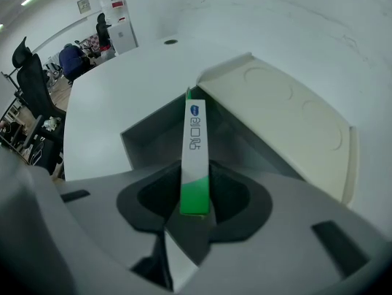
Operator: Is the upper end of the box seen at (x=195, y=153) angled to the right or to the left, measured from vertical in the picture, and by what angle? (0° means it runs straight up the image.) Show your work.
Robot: Ends: upper (x=195, y=98); lower (x=195, y=214)
Result: 0°
